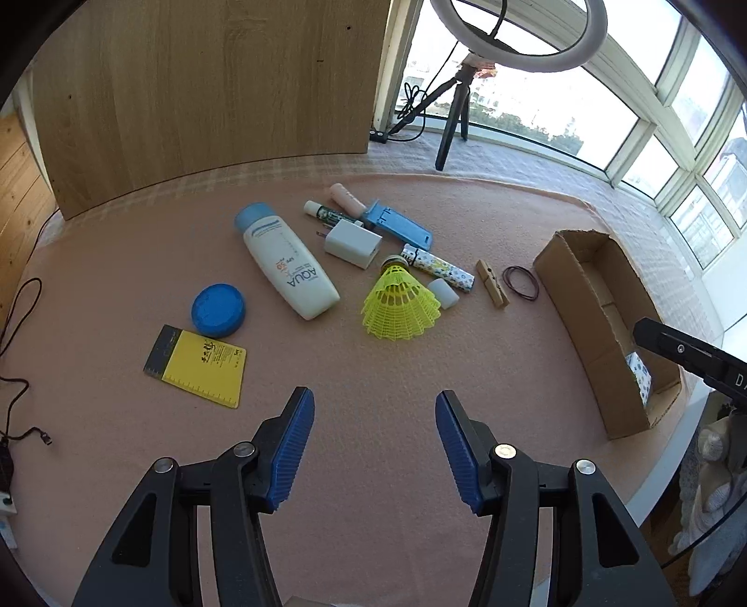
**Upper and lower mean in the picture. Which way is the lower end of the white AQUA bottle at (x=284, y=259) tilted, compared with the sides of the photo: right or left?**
right

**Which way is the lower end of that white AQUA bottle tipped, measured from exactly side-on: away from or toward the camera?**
toward the camera

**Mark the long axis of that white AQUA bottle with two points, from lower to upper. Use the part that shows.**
(x=326, y=312) and (x=244, y=207)

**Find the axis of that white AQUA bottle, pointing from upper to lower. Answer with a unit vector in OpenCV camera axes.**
[0.64, 0.73, -0.24]

